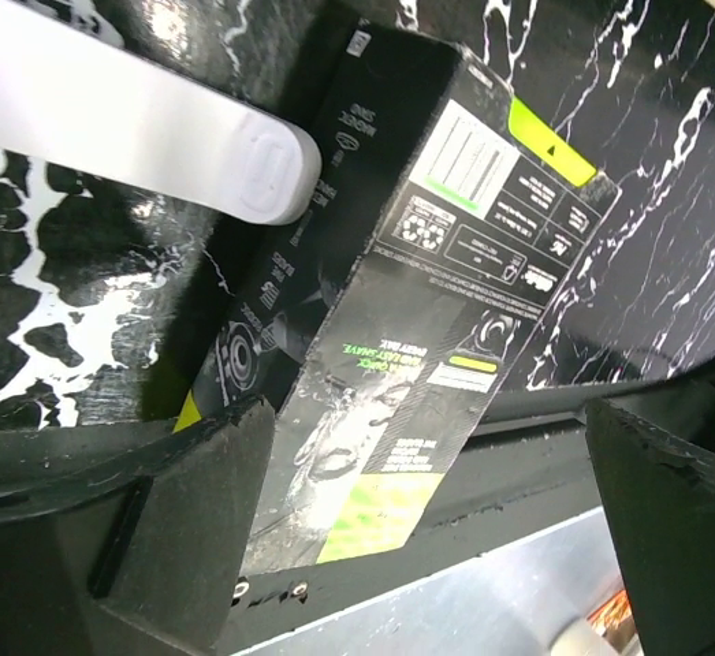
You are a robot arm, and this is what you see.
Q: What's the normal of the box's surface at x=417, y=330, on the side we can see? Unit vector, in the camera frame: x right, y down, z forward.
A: (0.47, 0.52, -0.71)
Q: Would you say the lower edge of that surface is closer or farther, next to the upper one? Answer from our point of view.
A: Farther.
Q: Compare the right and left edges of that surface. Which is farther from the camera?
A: The right edge.
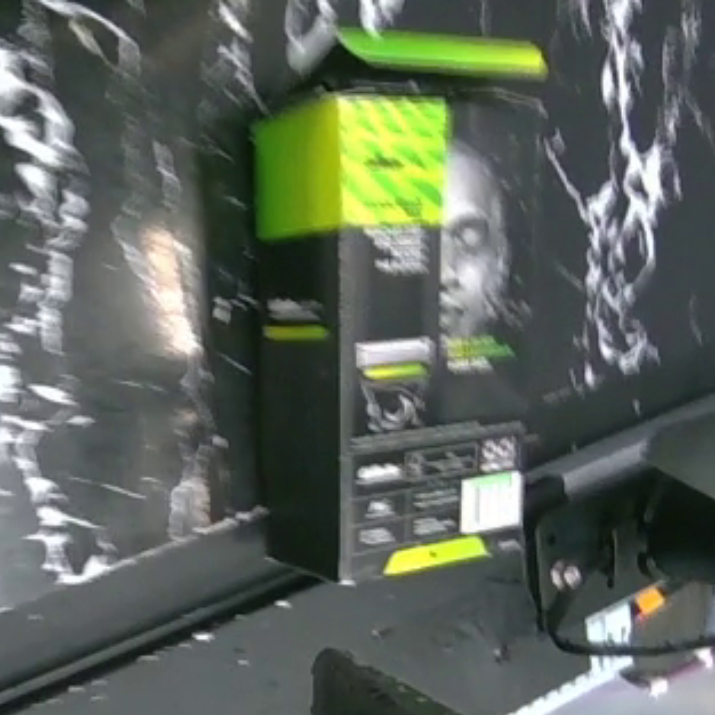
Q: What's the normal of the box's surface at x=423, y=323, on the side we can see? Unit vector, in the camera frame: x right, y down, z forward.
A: (0.63, 0.02, -0.77)
